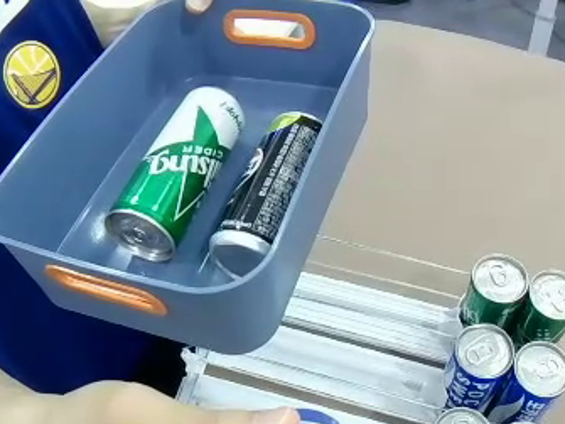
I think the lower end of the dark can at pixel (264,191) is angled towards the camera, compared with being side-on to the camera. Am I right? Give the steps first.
Ends: lower (227,271); upper (303,111)
Axis, upper to lower (right, down, forward): (-0.33, 0.76, -0.56)
Result: yes
